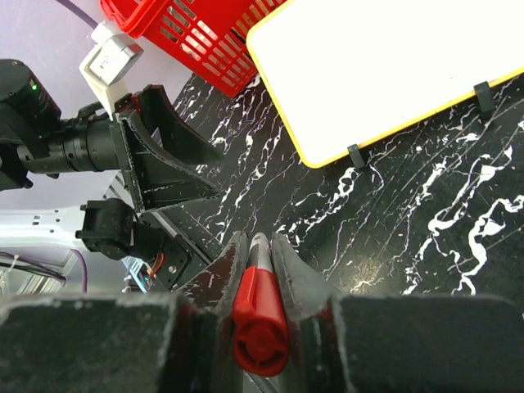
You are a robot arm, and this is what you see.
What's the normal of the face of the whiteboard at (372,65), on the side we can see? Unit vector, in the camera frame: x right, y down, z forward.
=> x=-0.39, y=0.24, z=-0.89
